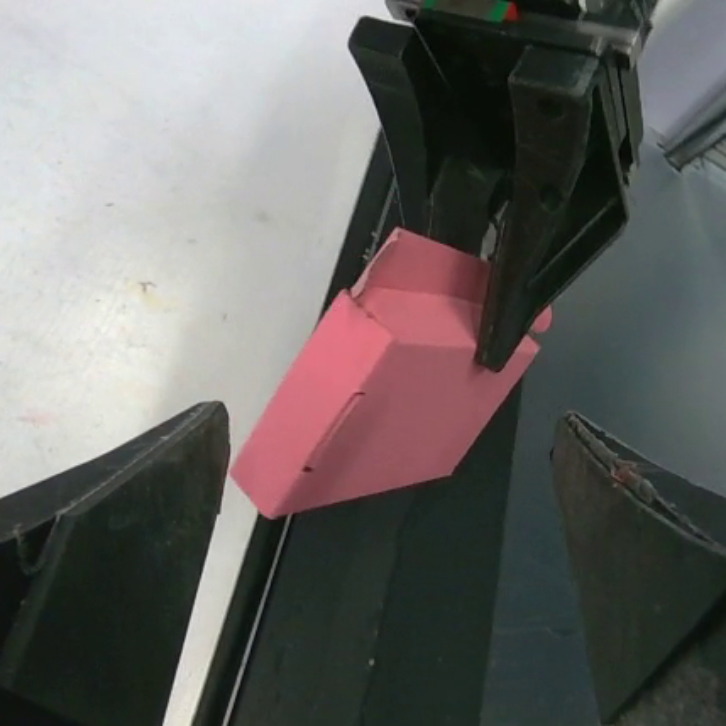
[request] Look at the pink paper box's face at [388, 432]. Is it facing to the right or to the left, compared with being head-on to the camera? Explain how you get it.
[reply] Normal (right, down, forward): [0.59, 0.64, -0.49]
Result: Right
